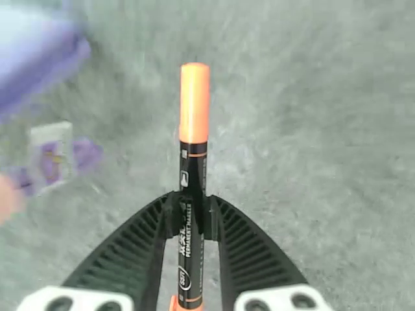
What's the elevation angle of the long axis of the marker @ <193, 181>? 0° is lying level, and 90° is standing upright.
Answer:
3 degrees
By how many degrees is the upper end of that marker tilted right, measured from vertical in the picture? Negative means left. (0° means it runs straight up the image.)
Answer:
2
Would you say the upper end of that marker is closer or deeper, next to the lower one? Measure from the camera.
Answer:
closer
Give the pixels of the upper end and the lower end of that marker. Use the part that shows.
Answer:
<197, 63> and <188, 310>
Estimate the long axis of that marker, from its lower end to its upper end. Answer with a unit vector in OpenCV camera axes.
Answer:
x=0.04, y=-0.97, z=-0.22
